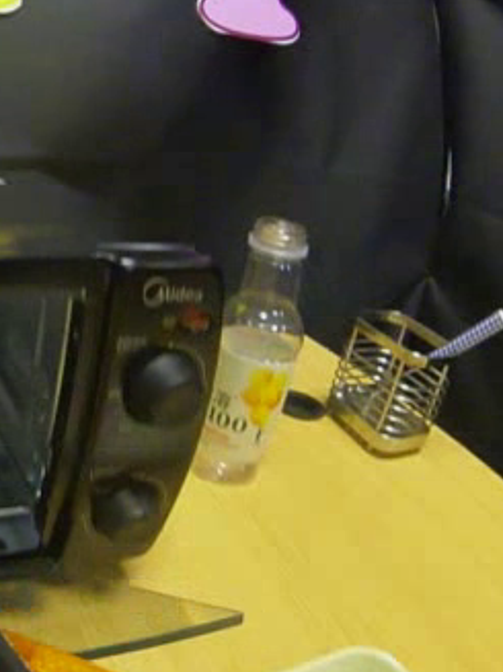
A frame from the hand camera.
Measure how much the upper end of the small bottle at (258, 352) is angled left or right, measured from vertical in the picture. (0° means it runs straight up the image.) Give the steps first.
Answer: Ends: upper (281, 218); lower (220, 482)
Result: Right by 13 degrees
